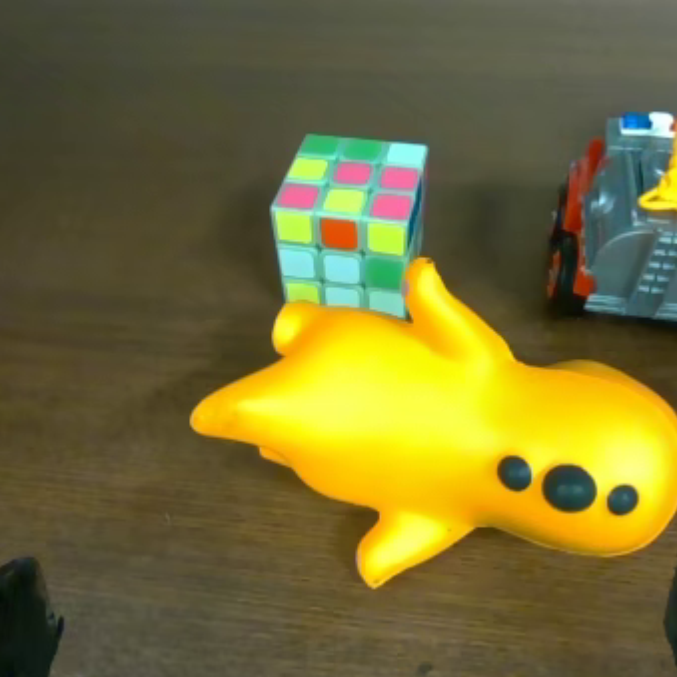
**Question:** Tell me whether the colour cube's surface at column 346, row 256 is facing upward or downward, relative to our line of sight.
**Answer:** down

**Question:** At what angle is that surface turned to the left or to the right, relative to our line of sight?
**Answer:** 17° left

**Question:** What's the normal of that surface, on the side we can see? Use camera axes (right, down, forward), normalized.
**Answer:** (-0.24, 0.72, -0.66)

